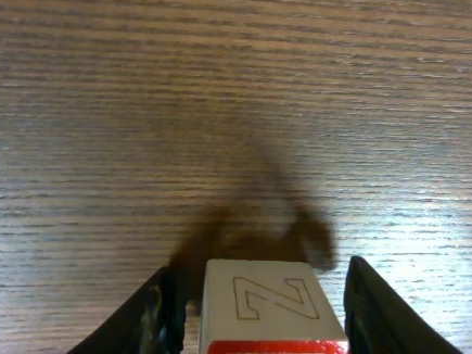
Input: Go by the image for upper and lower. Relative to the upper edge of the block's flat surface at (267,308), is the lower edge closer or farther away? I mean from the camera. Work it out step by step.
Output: Normal (right, down, forward): [0.07, -0.94, -0.32]
Result: closer
